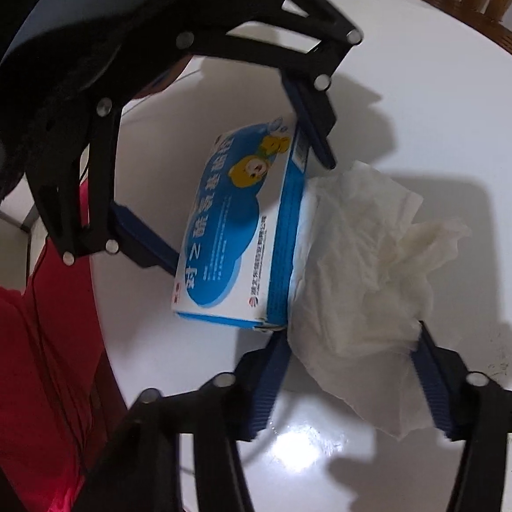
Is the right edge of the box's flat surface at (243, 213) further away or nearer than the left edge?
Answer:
Nearer.
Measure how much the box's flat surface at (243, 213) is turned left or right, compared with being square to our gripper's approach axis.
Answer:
5° left.
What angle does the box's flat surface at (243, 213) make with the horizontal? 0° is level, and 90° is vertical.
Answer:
4°.
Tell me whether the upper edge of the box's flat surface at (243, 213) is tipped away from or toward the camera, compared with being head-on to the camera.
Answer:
Away.
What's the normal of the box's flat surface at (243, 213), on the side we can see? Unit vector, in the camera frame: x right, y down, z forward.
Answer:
x=-0.40, y=-0.30, z=-0.87
